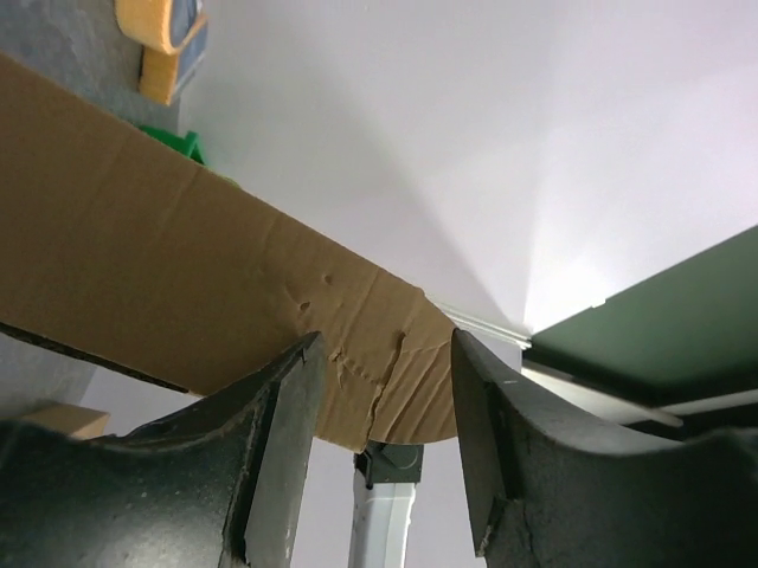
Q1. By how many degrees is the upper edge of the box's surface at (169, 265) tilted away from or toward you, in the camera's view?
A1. toward me by 3 degrees

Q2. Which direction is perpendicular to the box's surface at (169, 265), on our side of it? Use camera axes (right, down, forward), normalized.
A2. [0.40, 0.09, -0.91]

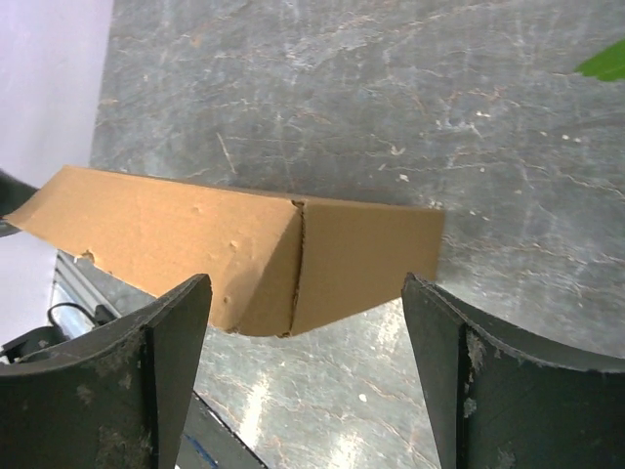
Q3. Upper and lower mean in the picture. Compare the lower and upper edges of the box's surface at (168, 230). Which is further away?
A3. the upper edge

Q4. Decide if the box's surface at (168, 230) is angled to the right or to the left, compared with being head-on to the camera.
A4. to the left

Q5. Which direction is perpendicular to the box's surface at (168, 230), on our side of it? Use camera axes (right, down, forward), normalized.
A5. [-0.46, -0.46, -0.76]

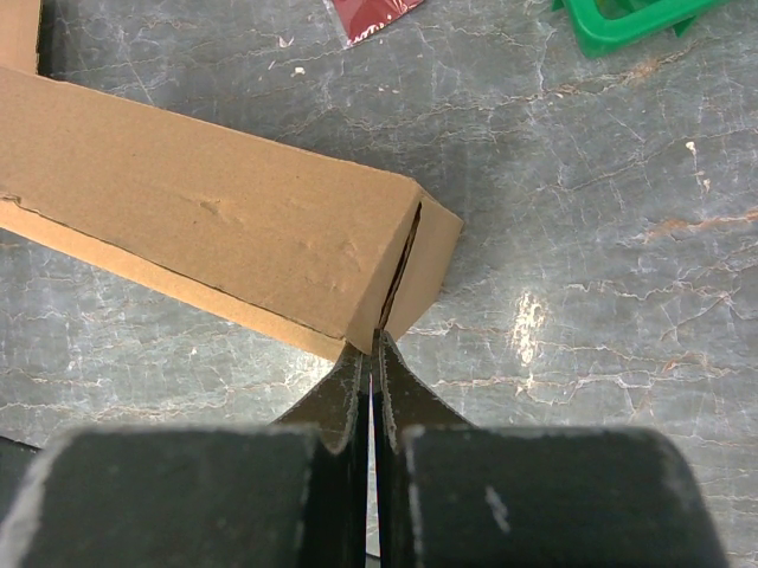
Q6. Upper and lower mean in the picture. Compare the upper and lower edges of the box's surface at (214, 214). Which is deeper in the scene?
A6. the upper edge

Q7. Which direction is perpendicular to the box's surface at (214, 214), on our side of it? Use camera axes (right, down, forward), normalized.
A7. [-0.12, -0.44, -0.89]

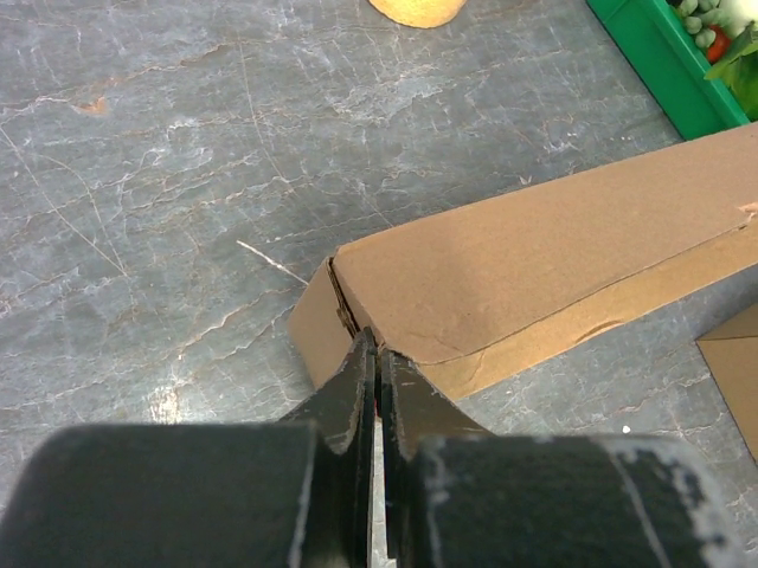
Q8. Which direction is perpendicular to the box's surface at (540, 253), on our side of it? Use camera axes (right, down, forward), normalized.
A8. [0.13, -0.53, -0.84]

